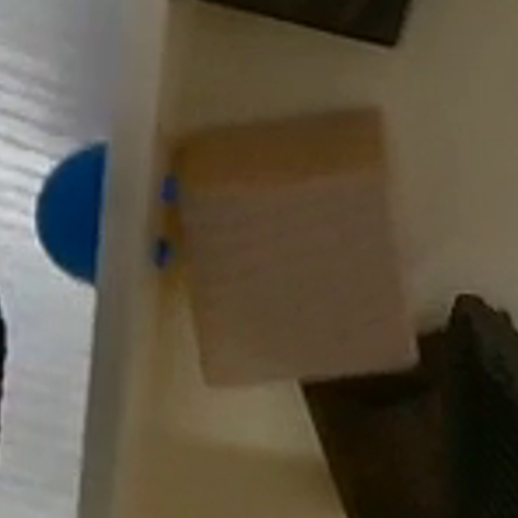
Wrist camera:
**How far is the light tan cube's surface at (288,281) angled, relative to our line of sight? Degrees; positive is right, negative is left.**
2

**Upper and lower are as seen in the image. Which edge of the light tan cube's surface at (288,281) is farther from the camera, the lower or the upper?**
the lower edge

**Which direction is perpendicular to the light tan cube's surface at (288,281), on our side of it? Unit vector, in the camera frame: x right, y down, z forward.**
x=0.02, y=0.35, z=-0.94

